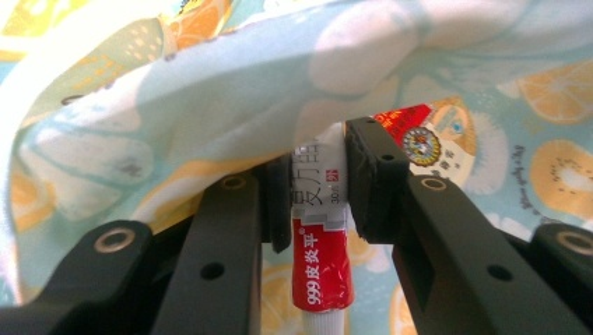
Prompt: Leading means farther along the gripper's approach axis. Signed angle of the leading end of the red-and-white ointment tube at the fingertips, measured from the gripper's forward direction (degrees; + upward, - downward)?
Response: 63

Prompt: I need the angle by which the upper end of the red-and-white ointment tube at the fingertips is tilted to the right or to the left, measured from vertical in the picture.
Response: To the left by 2 deg

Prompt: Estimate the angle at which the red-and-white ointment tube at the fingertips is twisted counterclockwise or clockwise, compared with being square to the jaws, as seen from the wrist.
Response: Counterclockwise by 1 deg

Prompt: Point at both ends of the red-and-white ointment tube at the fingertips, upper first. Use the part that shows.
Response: 317,124 and 324,334

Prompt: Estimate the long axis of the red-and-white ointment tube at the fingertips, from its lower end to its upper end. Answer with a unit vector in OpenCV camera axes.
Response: (-0.02, -0.99, 0.16)

